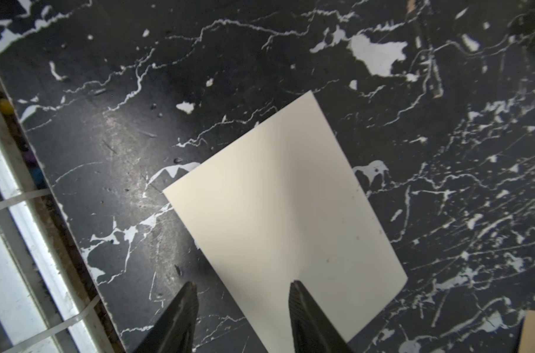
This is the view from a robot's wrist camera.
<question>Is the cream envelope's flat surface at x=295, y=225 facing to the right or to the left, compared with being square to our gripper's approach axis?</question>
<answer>to the right</answer>
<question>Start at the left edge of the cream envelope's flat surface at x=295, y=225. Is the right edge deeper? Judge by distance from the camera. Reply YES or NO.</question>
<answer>YES</answer>
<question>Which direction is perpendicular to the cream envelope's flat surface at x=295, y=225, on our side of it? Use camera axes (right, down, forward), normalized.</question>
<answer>x=0.26, y=0.05, z=-0.96</answer>
